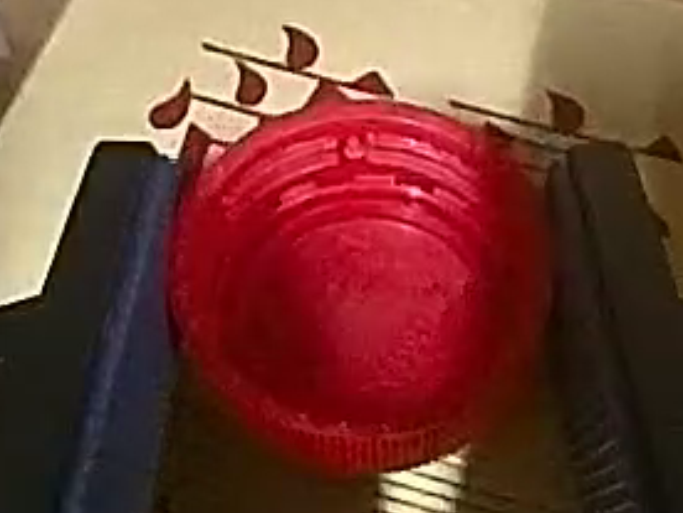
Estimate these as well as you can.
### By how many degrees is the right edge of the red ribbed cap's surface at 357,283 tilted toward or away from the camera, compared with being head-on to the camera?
Toward the camera by 7 deg

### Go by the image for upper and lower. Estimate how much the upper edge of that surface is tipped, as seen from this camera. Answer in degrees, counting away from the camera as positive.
-2

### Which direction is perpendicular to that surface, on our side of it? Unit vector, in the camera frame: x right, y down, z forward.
(-0.12, 0.01, -0.99)

